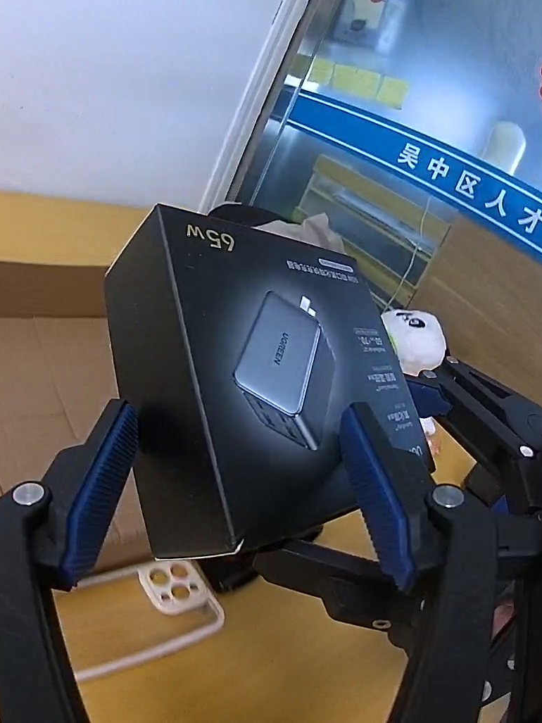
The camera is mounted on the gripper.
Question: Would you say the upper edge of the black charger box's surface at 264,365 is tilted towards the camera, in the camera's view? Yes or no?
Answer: no

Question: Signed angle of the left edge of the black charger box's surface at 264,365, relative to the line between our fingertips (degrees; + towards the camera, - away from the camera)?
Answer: 34

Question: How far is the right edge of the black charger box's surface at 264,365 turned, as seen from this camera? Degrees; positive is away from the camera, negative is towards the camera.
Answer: 41

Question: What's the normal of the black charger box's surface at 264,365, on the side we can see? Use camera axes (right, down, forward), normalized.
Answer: (0.62, -0.37, -0.69)

